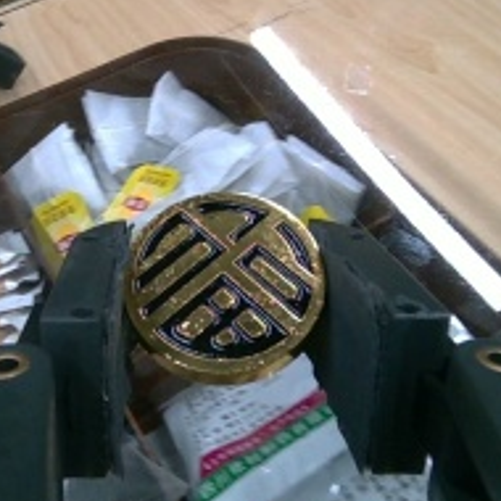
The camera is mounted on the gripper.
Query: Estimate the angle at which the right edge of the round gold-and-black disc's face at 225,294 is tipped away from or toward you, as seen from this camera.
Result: toward by 2°
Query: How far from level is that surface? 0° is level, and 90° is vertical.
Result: 7°
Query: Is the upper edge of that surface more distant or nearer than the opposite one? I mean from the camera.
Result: more distant
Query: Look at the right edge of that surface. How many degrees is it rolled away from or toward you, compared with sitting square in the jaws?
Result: toward by 7°
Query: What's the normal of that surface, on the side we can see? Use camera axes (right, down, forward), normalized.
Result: [0.01, -0.44, -0.90]
